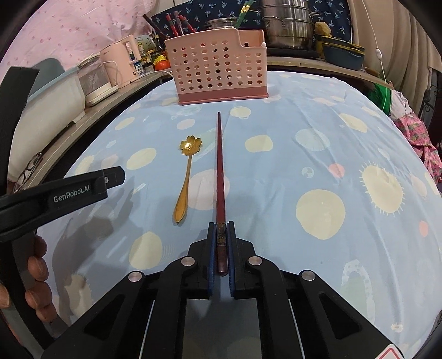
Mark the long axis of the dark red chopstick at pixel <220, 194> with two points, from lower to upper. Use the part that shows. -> <222, 276> and <218, 111>
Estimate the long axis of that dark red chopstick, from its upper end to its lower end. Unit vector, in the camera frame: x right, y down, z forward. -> [0.02, 0.71, -0.71]
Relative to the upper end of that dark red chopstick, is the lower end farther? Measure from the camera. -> No
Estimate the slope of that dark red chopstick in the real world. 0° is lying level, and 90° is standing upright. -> 2 deg
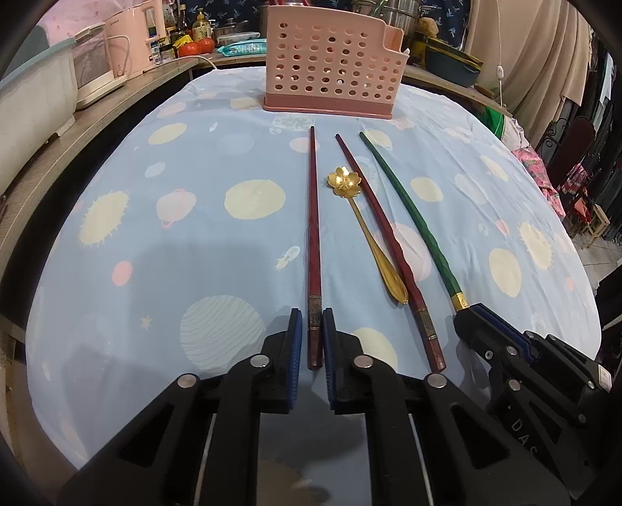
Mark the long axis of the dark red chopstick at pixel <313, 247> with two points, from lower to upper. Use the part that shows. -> <314, 369> and <312, 126>
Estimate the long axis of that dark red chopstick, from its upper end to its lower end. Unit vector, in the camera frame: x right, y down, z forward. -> [0.00, 0.83, -0.56]
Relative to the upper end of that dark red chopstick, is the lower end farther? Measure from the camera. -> No
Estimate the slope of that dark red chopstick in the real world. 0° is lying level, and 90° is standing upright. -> 0 deg
